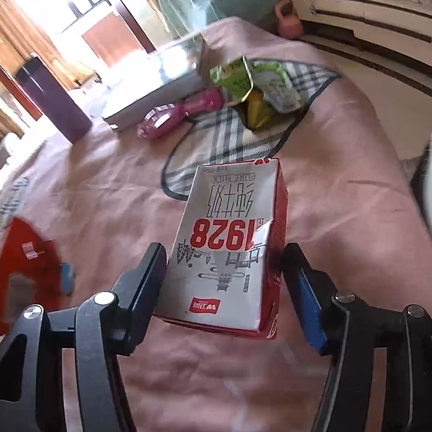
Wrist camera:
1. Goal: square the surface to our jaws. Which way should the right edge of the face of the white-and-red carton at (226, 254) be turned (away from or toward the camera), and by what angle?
Turn it 22° away from the camera
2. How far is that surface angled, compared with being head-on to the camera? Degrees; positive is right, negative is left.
-22
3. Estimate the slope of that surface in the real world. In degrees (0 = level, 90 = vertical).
5°
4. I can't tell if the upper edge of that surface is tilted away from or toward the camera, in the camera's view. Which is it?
Away
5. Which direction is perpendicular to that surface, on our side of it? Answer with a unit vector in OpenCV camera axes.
[-0.38, -0.50, -0.78]
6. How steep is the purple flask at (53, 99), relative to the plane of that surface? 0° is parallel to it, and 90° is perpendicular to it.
82°
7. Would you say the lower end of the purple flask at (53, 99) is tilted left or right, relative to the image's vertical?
Right
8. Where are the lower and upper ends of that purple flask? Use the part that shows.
(83, 135) and (24, 63)
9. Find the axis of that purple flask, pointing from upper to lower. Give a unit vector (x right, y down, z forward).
[0.46, 0.55, 0.69]
